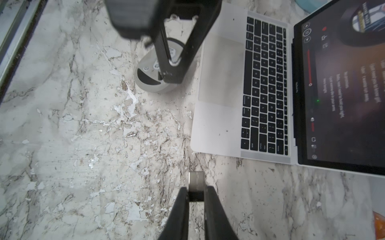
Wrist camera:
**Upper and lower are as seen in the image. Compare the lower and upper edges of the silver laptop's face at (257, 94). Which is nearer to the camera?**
the lower edge

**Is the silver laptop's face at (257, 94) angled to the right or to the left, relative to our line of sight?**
to the right

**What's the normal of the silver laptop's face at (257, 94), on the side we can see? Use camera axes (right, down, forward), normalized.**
x=0.18, y=-0.18, z=-0.97

